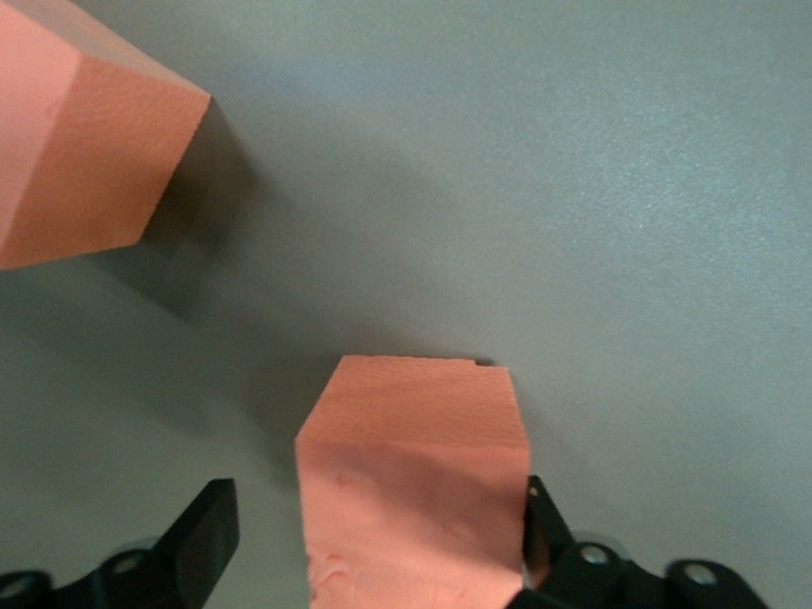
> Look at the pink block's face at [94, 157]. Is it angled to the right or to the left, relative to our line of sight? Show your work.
Normal (right, down, forward): (0.83, 0.55, 0.07)
Result: right
